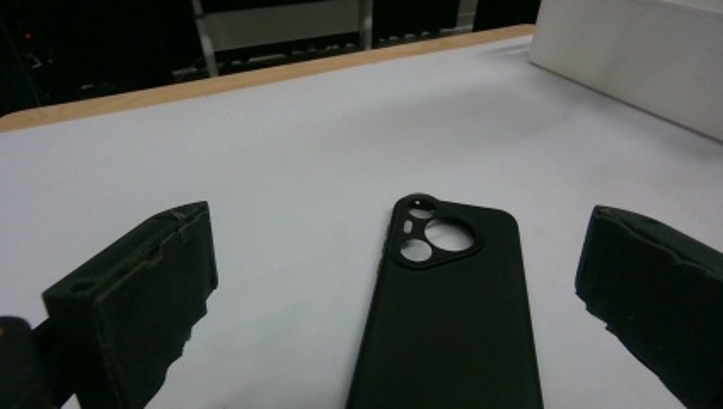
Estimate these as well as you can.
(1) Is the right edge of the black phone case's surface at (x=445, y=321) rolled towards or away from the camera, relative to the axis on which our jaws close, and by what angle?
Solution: 1 deg away from the camera
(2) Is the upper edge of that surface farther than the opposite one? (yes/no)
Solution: Yes
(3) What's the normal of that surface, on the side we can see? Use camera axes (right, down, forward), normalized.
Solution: (0.02, -0.76, -0.65)
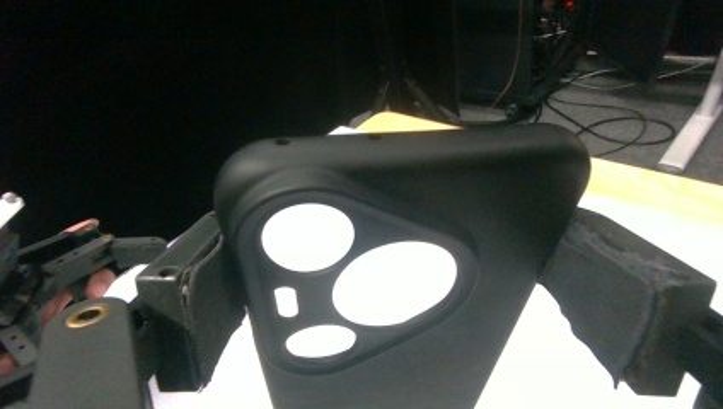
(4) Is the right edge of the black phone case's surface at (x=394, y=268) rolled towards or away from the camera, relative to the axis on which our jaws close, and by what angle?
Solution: 8 deg away from the camera
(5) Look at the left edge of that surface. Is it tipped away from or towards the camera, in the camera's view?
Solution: Towards the camera
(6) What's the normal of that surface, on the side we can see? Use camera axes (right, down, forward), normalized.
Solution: (0.14, 0.50, -0.86)
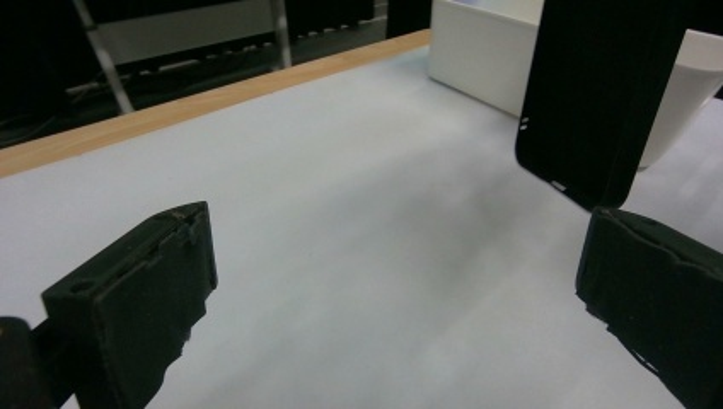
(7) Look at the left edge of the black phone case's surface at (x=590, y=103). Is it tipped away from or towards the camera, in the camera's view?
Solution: Away from the camera
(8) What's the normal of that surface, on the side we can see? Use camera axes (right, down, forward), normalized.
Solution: (-0.92, 0.18, -0.35)
